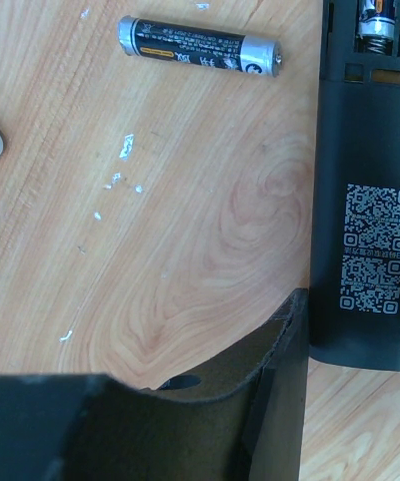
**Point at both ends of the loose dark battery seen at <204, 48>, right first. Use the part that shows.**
<281, 62> and <117, 32>

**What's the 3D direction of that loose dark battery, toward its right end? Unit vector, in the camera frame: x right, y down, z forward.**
x=0.93, y=0.16, z=-0.32

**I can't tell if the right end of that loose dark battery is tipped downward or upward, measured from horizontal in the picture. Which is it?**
down

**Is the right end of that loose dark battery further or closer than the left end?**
closer

